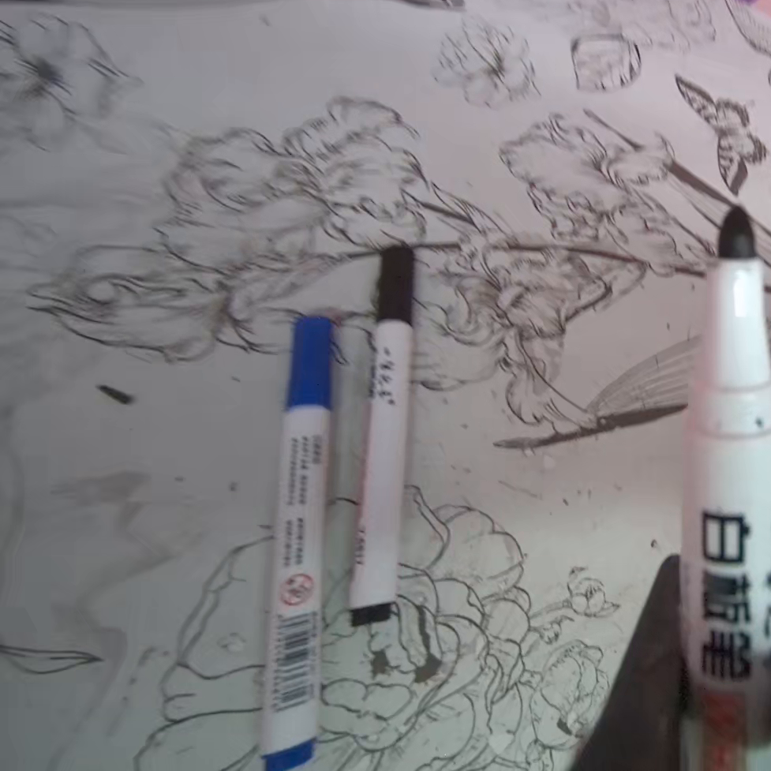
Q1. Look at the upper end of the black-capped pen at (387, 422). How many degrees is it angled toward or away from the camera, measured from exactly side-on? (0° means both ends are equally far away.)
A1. Away by 16 degrees

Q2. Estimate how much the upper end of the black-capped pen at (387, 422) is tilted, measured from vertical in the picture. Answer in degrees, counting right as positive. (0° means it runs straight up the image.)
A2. 4

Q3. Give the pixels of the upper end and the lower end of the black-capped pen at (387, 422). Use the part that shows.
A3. (399, 245) and (374, 622)

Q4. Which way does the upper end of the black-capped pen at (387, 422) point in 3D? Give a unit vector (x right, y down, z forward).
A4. [0.02, -0.95, 0.32]

